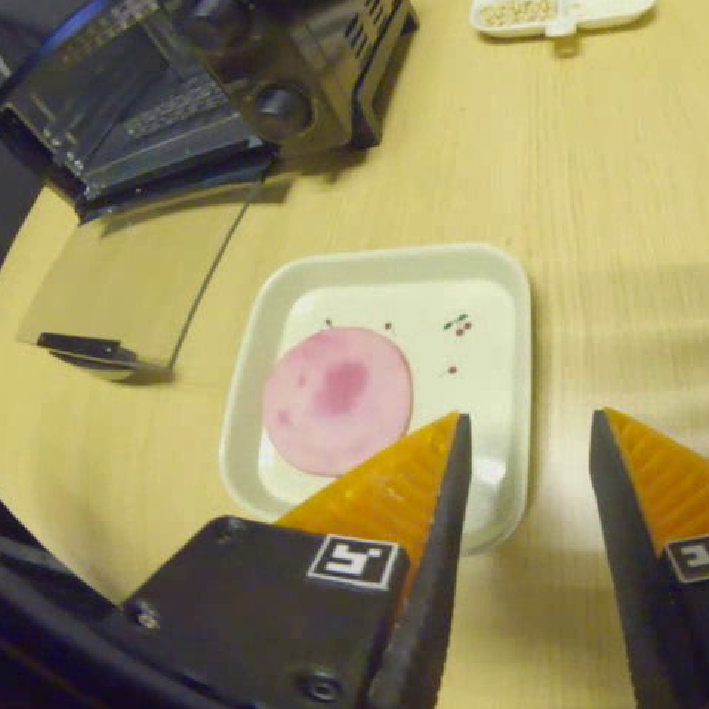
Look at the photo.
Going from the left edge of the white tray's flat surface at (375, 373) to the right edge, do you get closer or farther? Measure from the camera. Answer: closer
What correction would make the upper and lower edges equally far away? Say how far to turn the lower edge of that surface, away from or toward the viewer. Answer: turn it away from the viewer by 19°
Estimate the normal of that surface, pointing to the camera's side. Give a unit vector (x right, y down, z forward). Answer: (-0.47, -0.33, -0.82)
